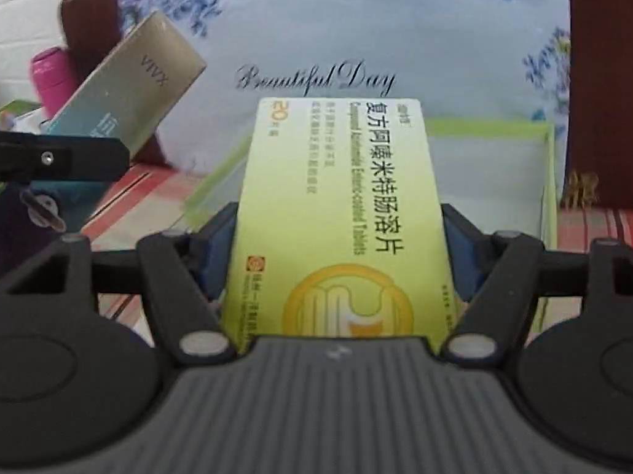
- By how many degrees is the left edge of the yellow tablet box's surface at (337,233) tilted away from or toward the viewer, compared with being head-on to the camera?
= away by 2°
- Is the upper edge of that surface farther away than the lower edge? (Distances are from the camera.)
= yes
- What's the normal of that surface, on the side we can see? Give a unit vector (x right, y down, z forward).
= (-0.07, -0.49, -0.87)
